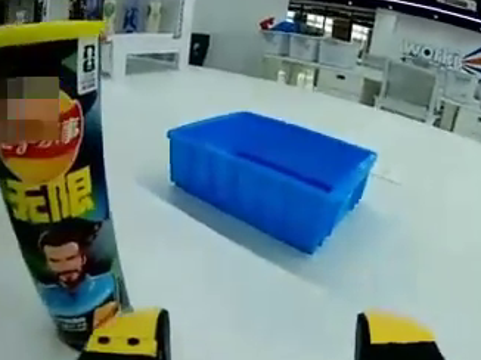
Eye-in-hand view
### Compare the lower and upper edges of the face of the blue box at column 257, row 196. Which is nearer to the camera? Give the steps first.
Normal (right, down, forward): x=-0.62, y=0.35, z=-0.71
Result: The upper edge

